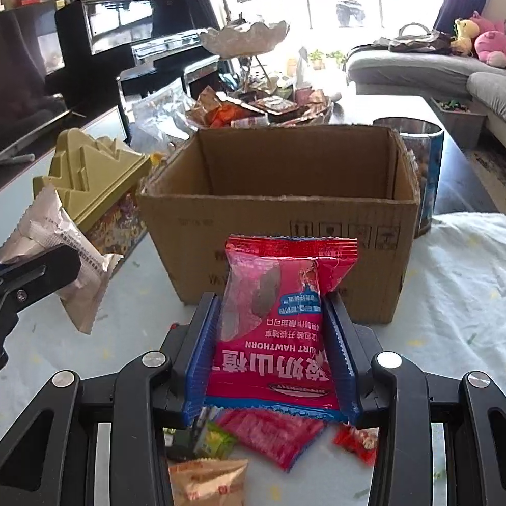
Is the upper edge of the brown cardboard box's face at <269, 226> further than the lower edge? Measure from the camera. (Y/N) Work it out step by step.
Normal (right, down, forward): (-0.26, 0.69, -0.67)
Result: N
